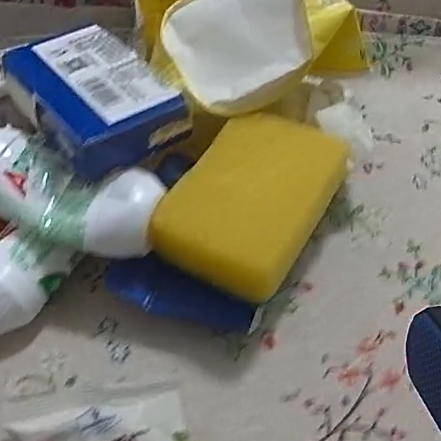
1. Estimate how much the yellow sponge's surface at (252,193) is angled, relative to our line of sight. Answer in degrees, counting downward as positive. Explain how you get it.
Normal (right, down, forward): [-0.02, -0.58, -0.82]
Result: -38
